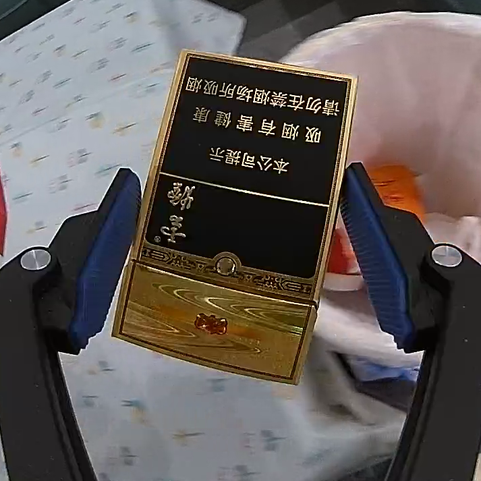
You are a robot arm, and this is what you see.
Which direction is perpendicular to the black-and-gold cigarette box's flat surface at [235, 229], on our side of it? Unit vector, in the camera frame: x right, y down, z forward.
x=-0.12, y=0.04, z=-0.99
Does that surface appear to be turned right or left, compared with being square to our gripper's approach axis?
left
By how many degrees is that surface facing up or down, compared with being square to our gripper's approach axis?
35 degrees up
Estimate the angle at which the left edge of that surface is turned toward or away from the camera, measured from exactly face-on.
8 degrees away
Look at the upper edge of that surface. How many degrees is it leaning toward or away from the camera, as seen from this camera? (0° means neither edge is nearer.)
1 degree toward
